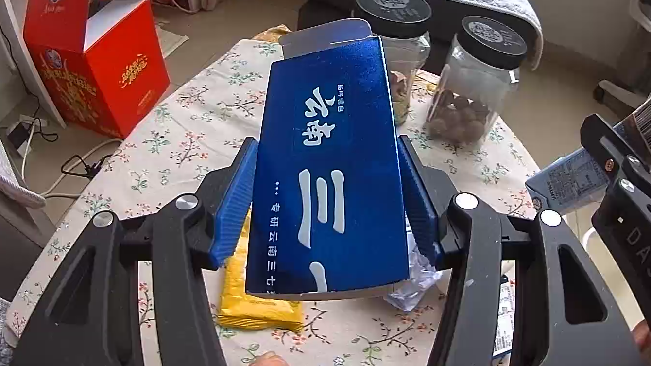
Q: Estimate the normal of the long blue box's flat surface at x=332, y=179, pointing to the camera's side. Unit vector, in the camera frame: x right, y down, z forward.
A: [-0.27, -0.33, -0.90]
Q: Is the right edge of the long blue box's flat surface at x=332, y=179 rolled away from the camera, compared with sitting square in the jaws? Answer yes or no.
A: no
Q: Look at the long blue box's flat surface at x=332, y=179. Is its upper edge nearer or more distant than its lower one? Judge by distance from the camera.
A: more distant
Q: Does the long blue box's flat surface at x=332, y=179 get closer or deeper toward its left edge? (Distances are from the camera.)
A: deeper
